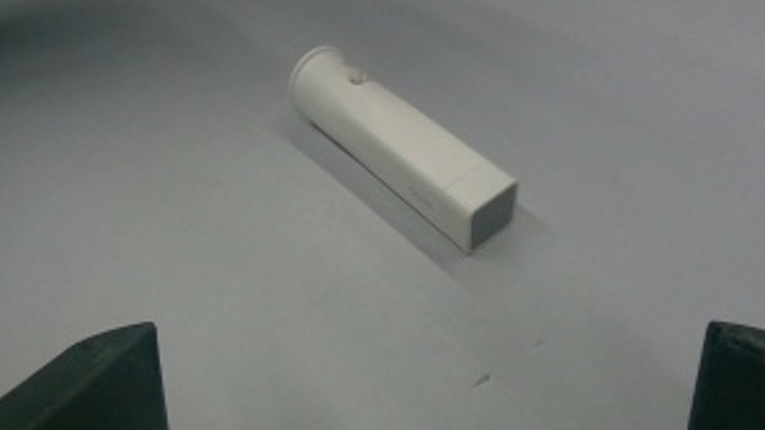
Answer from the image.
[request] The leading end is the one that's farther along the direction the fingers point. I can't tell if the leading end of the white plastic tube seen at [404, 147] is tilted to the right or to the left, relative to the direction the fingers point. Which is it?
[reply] Left
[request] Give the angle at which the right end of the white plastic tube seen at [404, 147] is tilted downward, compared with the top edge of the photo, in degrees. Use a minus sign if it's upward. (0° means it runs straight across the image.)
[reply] 38
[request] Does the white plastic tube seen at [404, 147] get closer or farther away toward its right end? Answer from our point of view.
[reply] Closer
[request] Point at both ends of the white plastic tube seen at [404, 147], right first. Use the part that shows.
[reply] [504, 225] and [297, 64]
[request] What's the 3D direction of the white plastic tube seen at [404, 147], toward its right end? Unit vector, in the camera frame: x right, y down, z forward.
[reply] (0.64, 0.56, -0.53)
